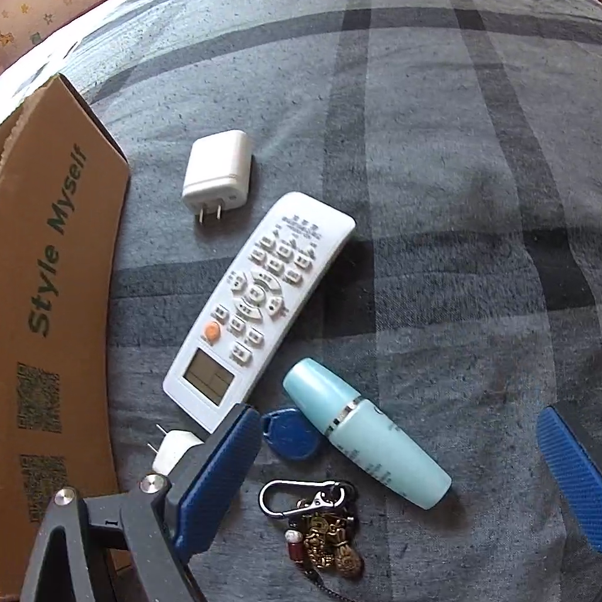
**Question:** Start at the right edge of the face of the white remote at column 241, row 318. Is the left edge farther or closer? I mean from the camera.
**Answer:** Farther.

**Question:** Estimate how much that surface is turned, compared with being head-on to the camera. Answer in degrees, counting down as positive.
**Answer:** -14

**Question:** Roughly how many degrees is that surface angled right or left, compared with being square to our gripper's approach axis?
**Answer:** Left by 1°.

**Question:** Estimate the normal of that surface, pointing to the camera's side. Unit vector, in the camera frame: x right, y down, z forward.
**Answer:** (-0.28, -0.27, -0.92)

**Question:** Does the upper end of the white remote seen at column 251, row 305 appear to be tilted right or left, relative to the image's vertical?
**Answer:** Right.

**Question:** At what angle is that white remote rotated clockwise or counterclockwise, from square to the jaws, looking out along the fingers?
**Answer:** Clockwise by 34°.

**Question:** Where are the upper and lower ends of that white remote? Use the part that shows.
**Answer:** column 325, row 198 and column 186, row 417

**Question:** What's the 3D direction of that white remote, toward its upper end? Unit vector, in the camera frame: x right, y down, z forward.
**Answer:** (0.55, -0.83, 0.07)

